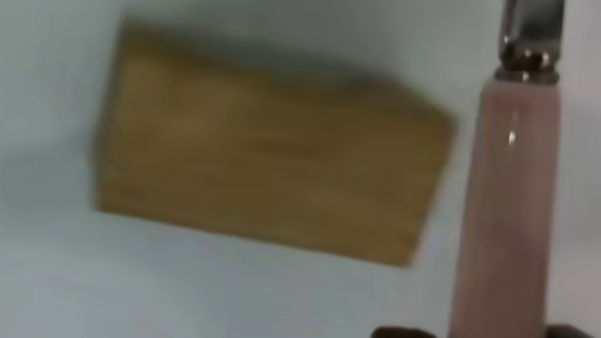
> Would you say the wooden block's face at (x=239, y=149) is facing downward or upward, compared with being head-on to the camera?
downward
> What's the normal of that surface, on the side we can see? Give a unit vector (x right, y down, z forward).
[0.13, 0.34, -0.93]
